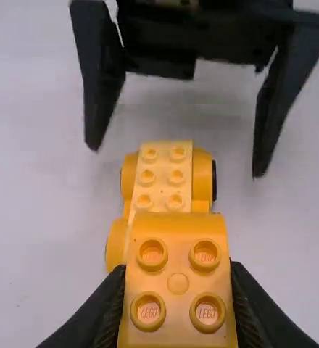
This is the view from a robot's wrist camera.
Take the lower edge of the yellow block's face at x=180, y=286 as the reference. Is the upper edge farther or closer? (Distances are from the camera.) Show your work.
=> Normal (right, down, forward): [-0.04, -0.58, -0.81]
Result: Farther.
